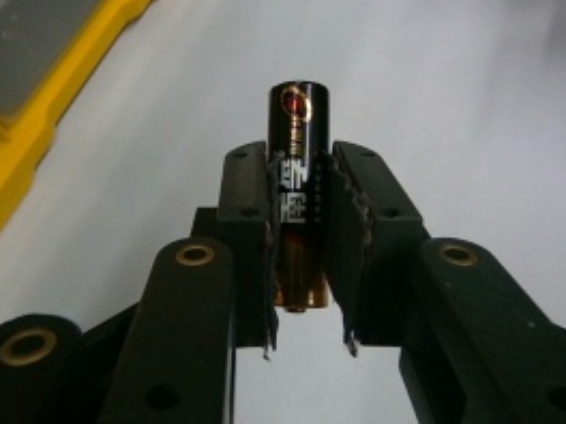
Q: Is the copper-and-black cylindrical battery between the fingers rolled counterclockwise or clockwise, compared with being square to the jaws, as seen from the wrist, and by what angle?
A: Counterclockwise by 1°
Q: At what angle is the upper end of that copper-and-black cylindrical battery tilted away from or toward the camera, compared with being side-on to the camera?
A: Toward by 2°
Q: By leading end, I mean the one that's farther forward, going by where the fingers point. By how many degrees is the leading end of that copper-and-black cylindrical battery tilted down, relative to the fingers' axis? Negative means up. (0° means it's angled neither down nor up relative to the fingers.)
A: -70
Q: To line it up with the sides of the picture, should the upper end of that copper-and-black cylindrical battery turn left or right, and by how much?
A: Turn it right by 1°
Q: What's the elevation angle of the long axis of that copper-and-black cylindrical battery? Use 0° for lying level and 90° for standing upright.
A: 22°
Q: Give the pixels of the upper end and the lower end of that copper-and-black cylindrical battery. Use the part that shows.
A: (297,82) and (302,311)
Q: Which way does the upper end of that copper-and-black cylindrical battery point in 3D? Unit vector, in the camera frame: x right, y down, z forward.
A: [-0.02, -1.00, -0.07]
